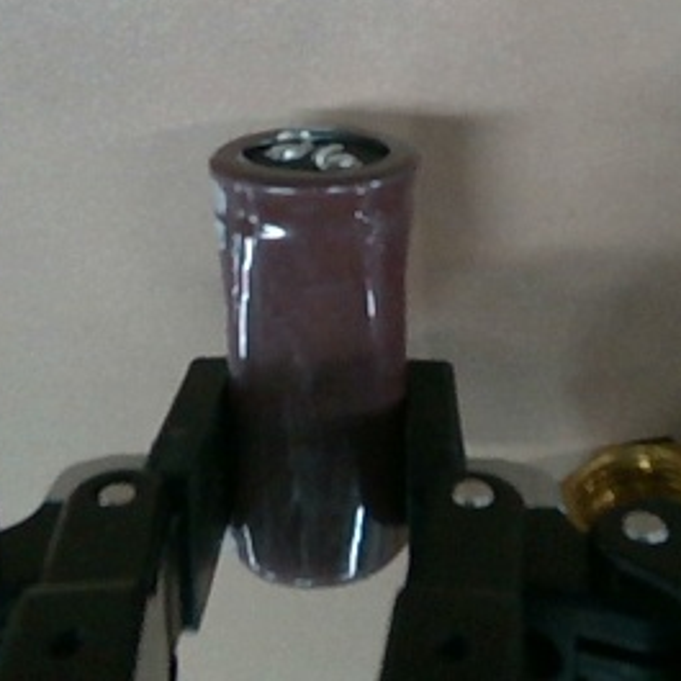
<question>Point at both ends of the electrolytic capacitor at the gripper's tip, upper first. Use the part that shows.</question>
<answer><305, 129> and <324, 585></answer>
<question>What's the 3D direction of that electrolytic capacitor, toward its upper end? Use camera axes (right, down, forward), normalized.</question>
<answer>[-0.04, -0.91, -0.41]</answer>
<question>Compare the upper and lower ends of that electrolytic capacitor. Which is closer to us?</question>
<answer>upper</answer>
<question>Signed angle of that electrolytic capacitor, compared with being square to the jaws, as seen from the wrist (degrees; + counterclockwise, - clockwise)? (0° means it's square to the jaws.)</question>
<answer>0</answer>
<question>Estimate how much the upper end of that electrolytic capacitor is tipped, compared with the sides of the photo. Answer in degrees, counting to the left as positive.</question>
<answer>2</answer>
